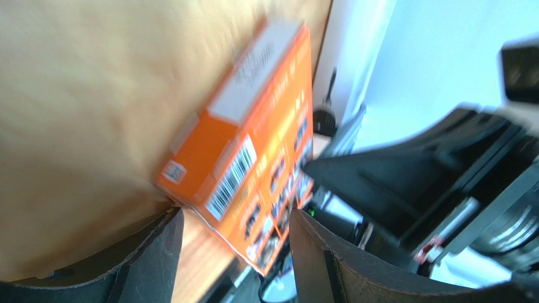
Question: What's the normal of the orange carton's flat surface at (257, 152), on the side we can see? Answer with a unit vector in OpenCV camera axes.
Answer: x=0.87, y=0.32, z=-0.37

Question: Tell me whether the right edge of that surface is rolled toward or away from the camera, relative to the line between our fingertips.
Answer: Away from the camera

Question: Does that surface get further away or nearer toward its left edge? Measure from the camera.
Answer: Nearer

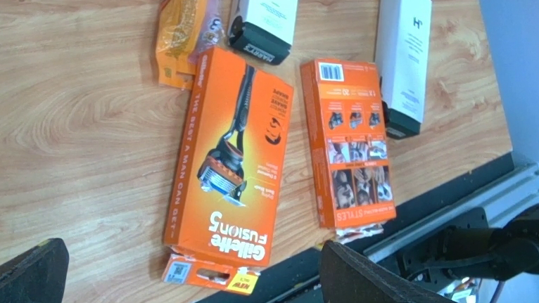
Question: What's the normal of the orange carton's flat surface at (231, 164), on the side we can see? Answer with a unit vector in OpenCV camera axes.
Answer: x=0.69, y=-0.11, z=-0.72

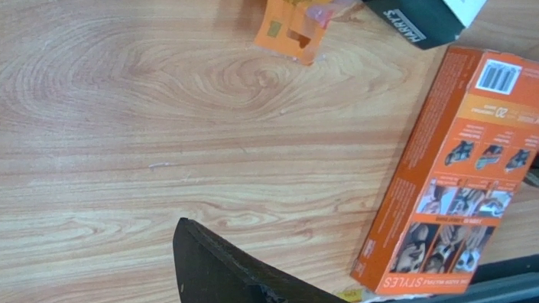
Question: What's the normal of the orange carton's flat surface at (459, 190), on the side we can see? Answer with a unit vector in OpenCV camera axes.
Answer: x=0.62, y=0.32, z=-0.71

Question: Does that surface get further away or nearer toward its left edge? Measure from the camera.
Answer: Nearer

